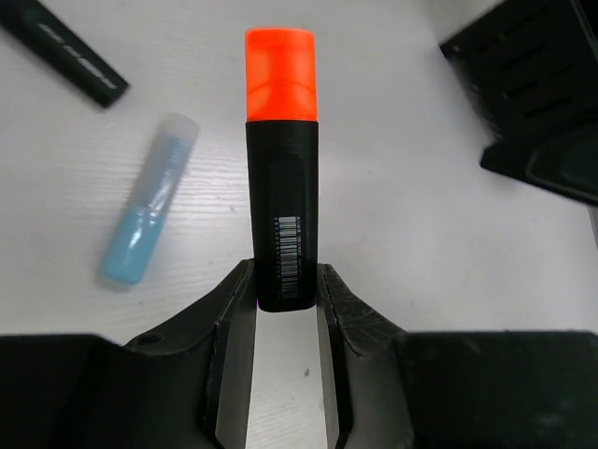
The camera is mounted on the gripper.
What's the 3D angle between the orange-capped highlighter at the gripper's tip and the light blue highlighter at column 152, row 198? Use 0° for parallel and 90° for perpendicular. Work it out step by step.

Ends: upper column 282, row 28; lower column 285, row 311
Axis, lower to upper (right, down, forward): x=0.00, y=-0.99, z=-0.15
Other ends: upper column 184, row 116; lower column 120, row 282
Other axis, lower to upper: x=0.13, y=-0.87, z=0.47
Result: 38 degrees

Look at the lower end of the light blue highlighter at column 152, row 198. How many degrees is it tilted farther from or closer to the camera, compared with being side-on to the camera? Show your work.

Ends: lower column 120, row 282; upper column 184, row 116
Axis, upper to lower (right, down, forward): x=-0.13, y=0.87, z=-0.47
Result: 28 degrees closer

